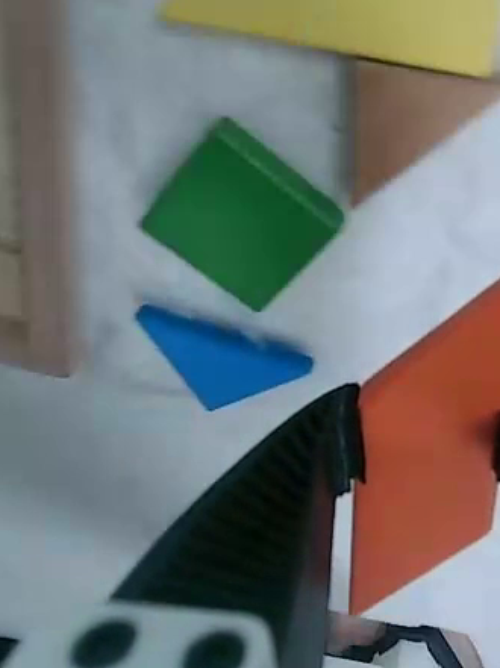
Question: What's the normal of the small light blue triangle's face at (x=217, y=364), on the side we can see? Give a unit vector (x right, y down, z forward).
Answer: (-0.30, 0.58, -0.76)

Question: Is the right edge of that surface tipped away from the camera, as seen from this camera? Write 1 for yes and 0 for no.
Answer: 0

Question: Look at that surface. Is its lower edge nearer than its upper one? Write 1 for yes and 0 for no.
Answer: 0

